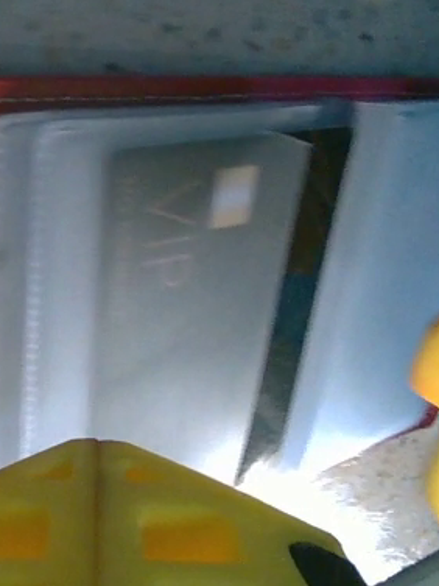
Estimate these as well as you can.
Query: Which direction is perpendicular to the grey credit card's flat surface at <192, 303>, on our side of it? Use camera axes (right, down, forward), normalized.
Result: (0.64, 0.41, -0.65)
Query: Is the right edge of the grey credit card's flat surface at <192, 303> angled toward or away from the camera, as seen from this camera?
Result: away
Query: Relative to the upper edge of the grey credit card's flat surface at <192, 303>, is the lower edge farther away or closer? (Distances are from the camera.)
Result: farther away
